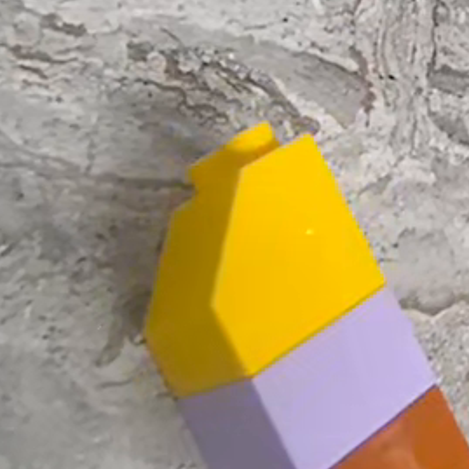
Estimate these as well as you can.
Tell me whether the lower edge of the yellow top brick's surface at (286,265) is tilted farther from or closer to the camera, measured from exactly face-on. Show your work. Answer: Normal (right, down, forward): (0.35, -0.22, -0.91)
Result: closer
